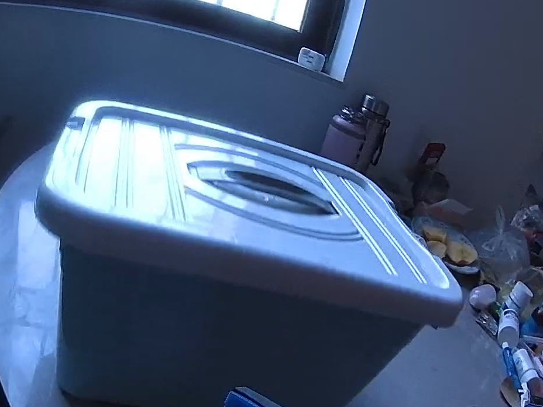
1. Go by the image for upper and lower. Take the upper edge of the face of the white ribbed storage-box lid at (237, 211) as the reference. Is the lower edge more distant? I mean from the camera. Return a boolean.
False
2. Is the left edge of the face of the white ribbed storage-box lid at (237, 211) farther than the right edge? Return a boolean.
False
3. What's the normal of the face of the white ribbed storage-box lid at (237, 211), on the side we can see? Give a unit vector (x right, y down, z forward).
[0.37, -0.86, -0.36]
